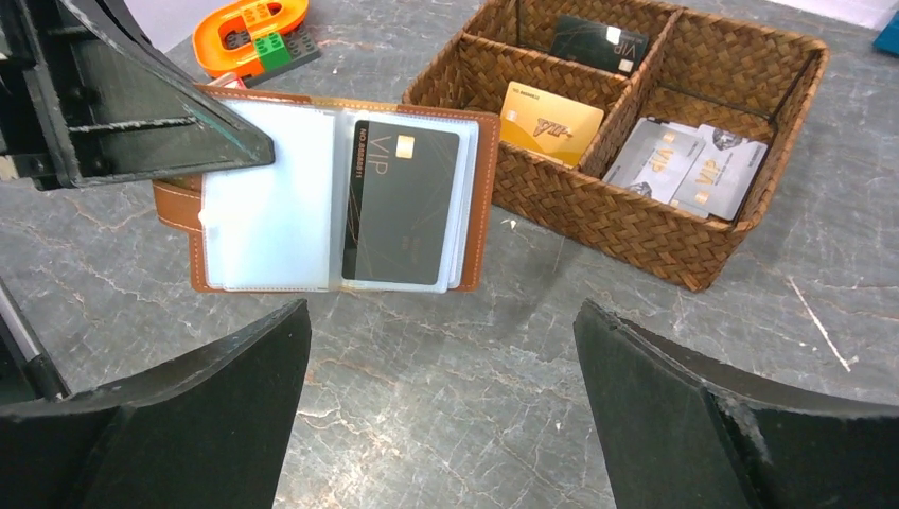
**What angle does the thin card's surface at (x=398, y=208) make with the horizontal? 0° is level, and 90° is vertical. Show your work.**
Normal (right, down, forward): x=0.24, y=0.33, z=-0.91
Up: x=-0.14, y=-0.49, z=-0.86
Result: 54 degrees

